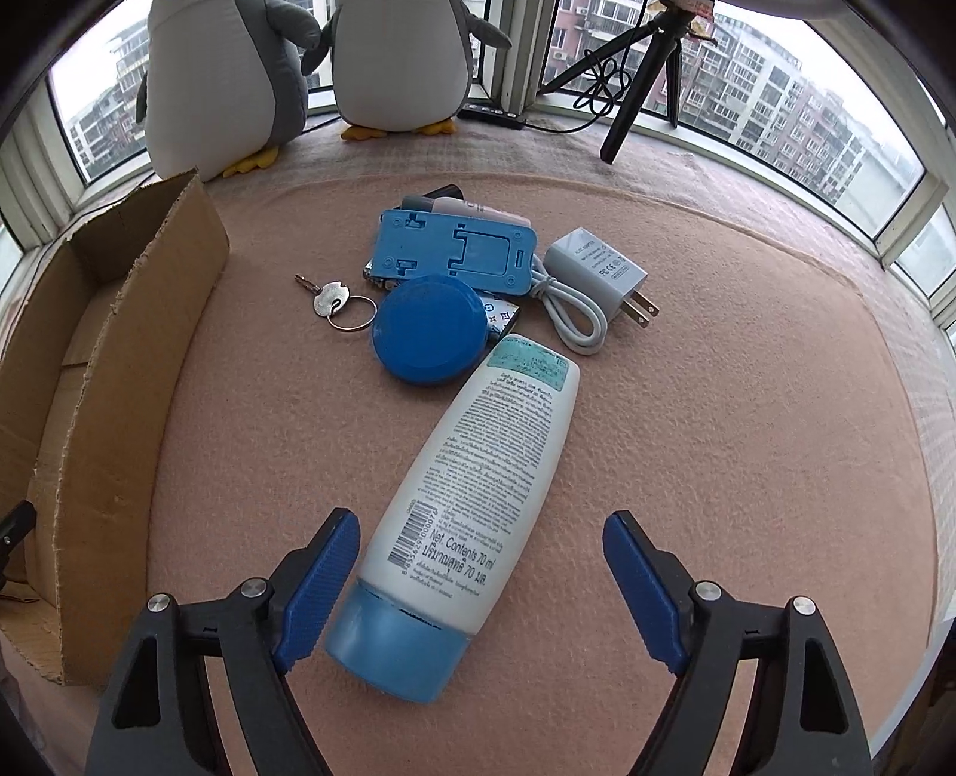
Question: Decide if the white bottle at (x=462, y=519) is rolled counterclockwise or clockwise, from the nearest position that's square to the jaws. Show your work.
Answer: Ends: upper (x=548, y=349); lower (x=372, y=684)
Axis, lower to upper (right, down, forward): [0.44, -0.75, 0.50]
Fingers: [0.00, -0.19, 0.98]
Result: clockwise

